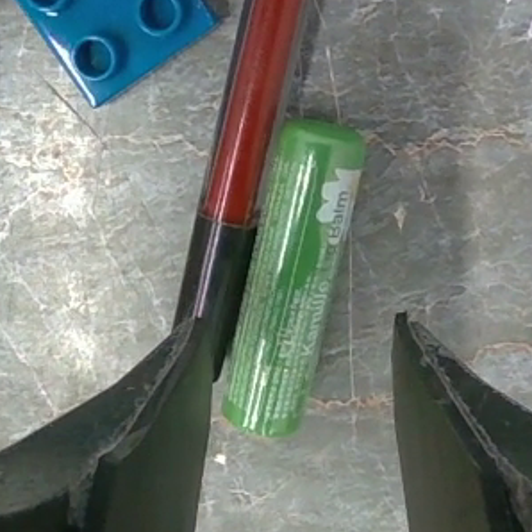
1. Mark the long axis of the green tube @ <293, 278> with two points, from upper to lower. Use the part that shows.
<329, 124> and <256, 434>
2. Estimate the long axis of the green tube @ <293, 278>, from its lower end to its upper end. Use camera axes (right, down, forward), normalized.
x=0.21, y=-0.93, z=-0.30
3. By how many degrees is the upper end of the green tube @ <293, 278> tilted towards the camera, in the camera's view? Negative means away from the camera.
18
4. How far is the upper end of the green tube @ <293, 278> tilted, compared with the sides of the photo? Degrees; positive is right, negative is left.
13
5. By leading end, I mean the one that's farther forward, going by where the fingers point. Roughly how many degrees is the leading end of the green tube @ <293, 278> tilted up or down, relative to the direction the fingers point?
55° up
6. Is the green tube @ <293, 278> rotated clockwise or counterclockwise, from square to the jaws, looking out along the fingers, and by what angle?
16° clockwise
